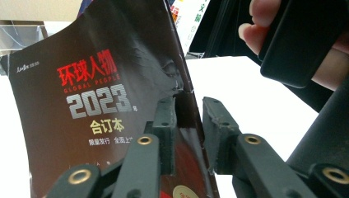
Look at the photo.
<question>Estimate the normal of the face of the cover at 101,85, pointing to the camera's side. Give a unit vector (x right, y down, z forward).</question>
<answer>x=-0.33, y=0.12, z=-0.94</answer>
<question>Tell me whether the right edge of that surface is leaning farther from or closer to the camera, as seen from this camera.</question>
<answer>Closer to the camera.</answer>
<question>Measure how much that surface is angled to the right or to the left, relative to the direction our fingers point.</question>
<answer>To the left by 19 degrees.</answer>
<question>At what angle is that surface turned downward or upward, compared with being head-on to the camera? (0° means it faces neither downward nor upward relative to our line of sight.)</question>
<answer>Downward by 5 degrees.</answer>
